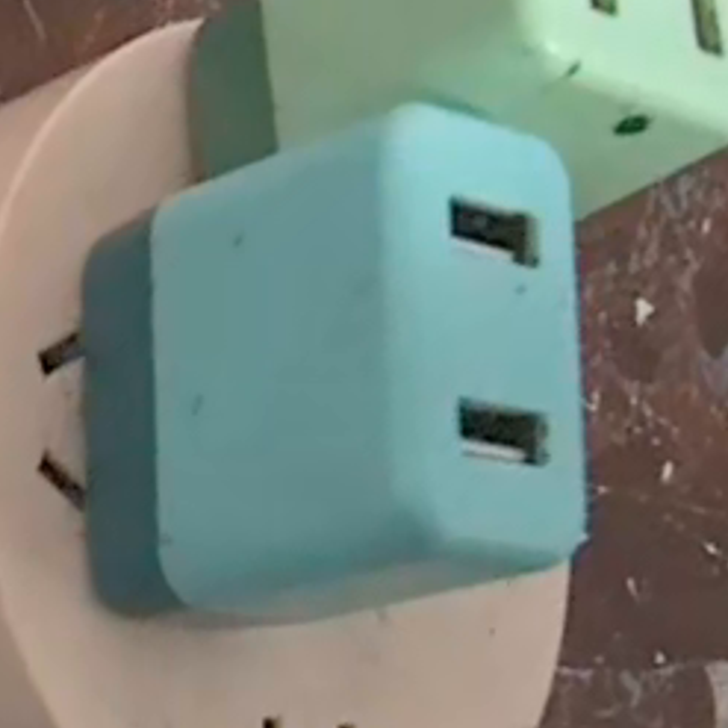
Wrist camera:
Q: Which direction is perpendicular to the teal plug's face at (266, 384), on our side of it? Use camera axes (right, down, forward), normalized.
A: (-0.66, -0.11, -0.75)
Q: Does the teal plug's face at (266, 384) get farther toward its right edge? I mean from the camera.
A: nope
